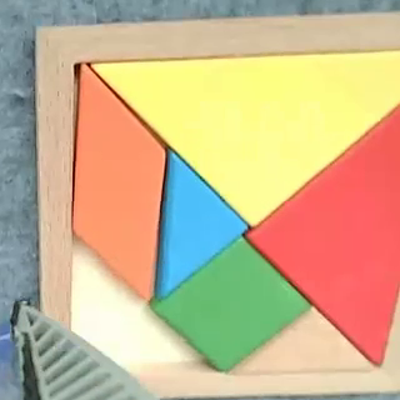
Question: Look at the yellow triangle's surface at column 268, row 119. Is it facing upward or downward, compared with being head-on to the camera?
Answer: downward

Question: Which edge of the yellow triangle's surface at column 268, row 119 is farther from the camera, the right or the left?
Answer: the right edge

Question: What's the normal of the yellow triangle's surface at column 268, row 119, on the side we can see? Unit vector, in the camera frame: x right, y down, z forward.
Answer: (0.28, 0.28, -0.92)

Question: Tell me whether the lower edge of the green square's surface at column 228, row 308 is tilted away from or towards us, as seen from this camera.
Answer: away from us

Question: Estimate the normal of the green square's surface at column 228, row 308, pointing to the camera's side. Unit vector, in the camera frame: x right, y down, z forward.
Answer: (0.29, 0.30, -0.91)

